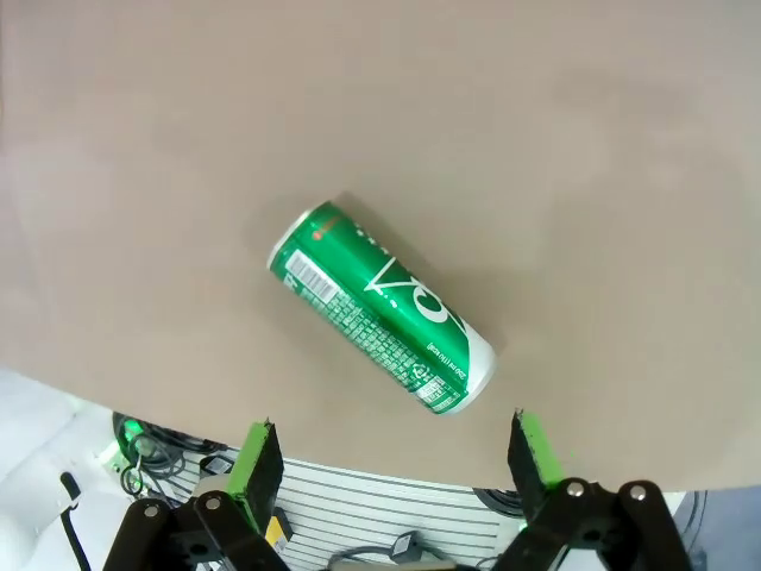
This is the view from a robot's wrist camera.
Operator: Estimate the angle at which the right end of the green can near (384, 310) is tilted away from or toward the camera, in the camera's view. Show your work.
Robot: Ends: right (476, 396); left (292, 224)
Axis, left to right (right, down, forward): x=0.73, y=0.69, z=-0.01
Result: Away by 3°.
